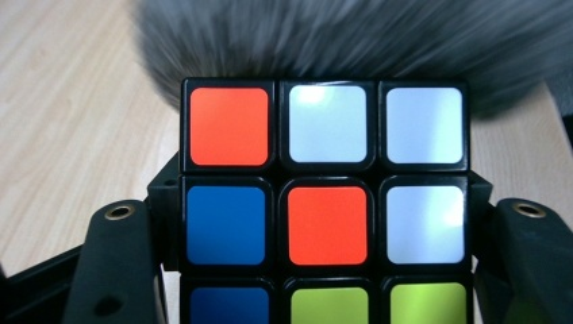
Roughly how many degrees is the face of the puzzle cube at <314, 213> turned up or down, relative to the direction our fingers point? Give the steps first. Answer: Normal (right, down, forward): x=-0.02, y=-0.02, z=-1.00
Fingers: x=0.00, y=-0.30, z=0.95
Result: 18° up
